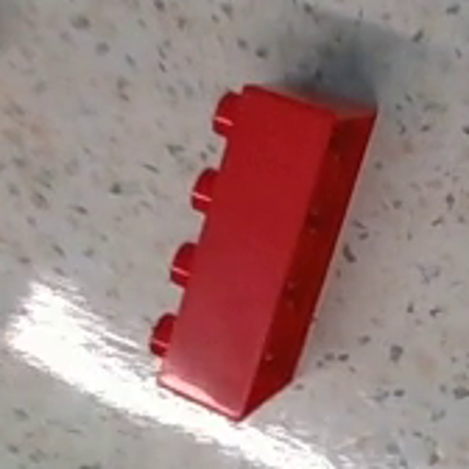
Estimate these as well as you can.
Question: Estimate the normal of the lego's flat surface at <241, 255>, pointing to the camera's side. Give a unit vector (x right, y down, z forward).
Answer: x=-0.34, y=0.14, z=-0.93

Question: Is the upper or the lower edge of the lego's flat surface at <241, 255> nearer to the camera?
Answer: The upper edge.

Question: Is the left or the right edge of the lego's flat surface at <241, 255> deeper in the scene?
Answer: The left edge.

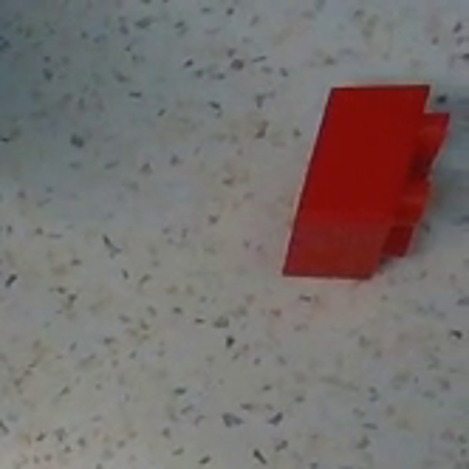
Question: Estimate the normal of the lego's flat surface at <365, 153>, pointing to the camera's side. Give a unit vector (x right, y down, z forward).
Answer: x=0.01, y=-0.44, z=-0.90

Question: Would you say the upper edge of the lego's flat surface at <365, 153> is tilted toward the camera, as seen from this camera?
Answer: No.

